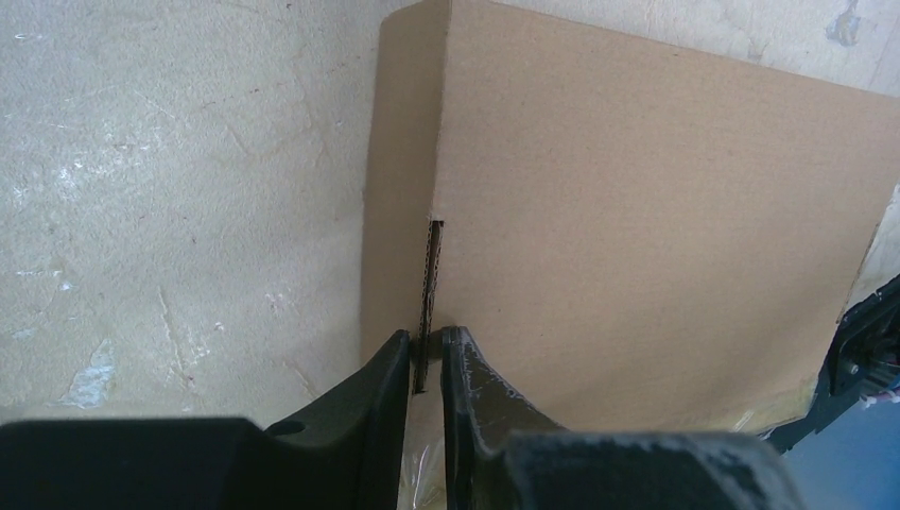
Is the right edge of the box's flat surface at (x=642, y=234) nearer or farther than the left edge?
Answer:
Farther.
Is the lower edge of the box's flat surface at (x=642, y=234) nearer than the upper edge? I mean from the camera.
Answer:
No.
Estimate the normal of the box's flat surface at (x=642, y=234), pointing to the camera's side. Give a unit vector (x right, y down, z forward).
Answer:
x=0.40, y=0.31, z=-0.86
